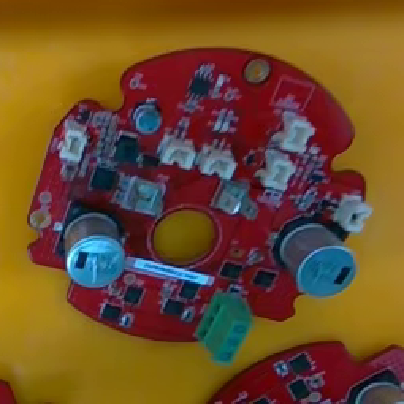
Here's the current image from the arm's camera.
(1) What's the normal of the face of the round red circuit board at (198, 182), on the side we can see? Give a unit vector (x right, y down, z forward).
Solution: (0.24, 0.41, -0.88)
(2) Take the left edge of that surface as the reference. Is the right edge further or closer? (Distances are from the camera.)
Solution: Further
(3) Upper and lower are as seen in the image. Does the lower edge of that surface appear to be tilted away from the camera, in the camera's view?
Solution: Yep
